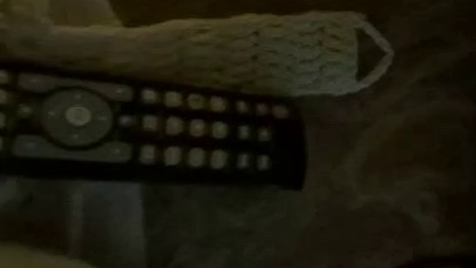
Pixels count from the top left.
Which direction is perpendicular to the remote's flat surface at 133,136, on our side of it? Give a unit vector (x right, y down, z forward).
(0.45, -0.34, -0.82)
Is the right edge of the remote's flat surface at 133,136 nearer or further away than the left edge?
further away
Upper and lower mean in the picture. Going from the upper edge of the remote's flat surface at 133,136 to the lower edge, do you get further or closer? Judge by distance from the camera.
closer
